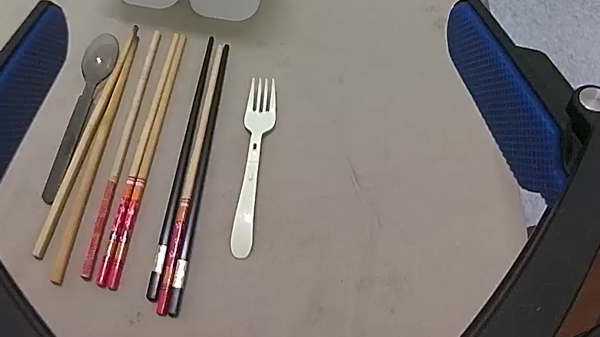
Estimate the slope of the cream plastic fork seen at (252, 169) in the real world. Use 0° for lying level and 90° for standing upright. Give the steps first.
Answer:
Ends: upper (265, 77); lower (238, 259)
Axis, lower to upper (right, down, forward): [0.05, -0.90, 0.44]
Up: [0.01, -0.43, -0.90]
Result: 0 degrees
